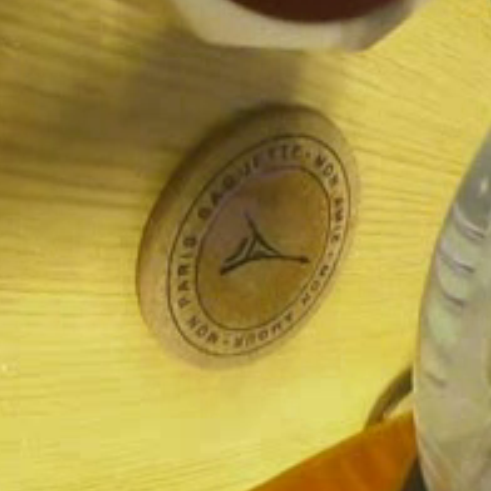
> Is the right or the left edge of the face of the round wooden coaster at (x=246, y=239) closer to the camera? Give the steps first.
Normal (right, down, forward): [0.71, 0.36, -0.60]
Result: left
